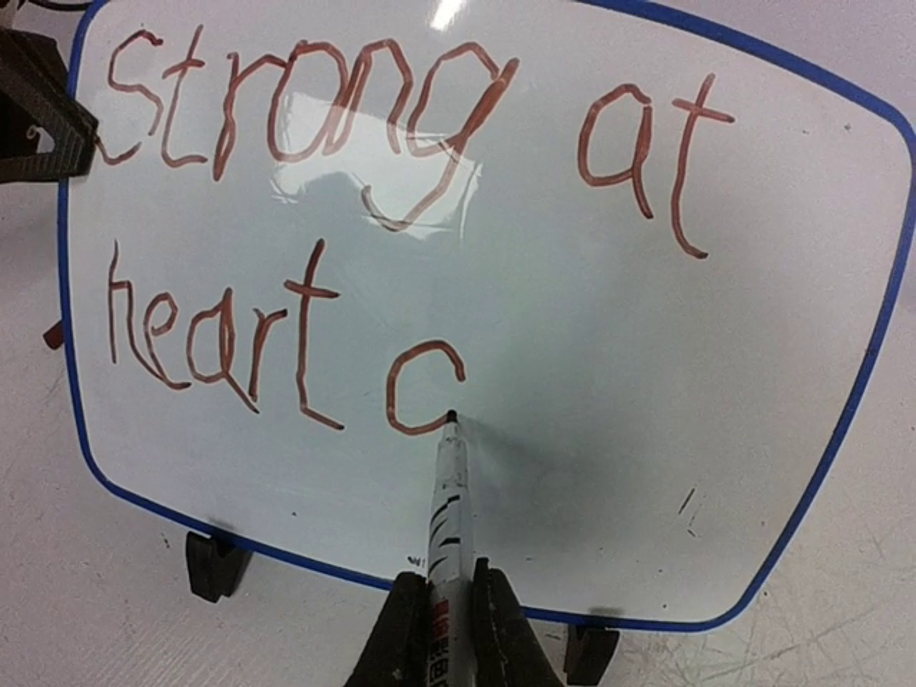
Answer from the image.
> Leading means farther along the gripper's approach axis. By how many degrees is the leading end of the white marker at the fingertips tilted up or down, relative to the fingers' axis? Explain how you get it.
Ends: upper column 450, row 411; lower column 450, row 686
Axis, lower to upper (right, down, forward): (-0.01, -0.35, 0.94)
Fingers: (-0.02, -0.44, 0.90)
Result: Down by 6 degrees
